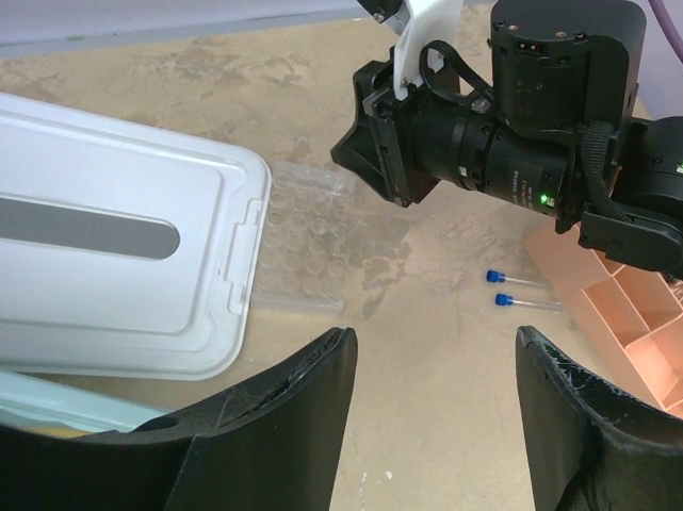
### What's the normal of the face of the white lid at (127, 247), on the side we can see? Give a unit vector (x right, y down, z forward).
x=0.20, y=-0.35, z=-0.92

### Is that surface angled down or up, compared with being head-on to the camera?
up

